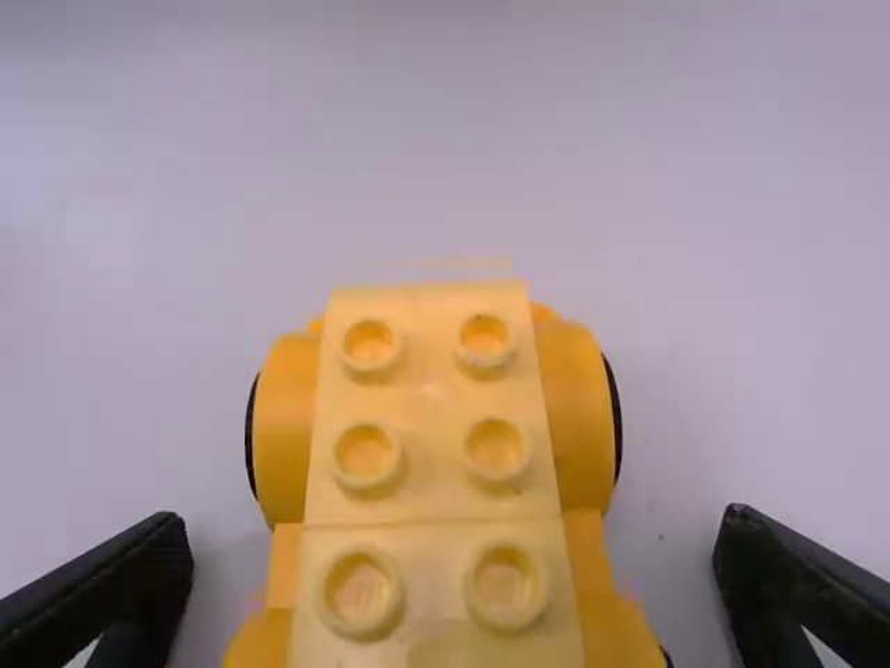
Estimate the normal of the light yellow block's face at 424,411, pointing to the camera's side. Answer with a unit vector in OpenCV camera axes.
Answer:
[-0.01, -0.54, -0.84]
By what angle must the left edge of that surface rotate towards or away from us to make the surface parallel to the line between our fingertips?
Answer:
0 deg.
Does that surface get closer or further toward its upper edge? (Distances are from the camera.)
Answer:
Further.
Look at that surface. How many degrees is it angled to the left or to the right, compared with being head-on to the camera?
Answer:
Left by 3 deg.
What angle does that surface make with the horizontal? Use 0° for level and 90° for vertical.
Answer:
2 deg.
